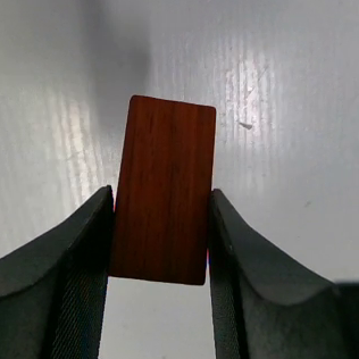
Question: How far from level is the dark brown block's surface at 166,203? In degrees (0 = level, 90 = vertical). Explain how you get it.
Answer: Normal (right, down, forward): x=0.19, y=-0.25, z=-0.95
Up: x=0.10, y=0.39, z=-0.91
Result: 38 degrees

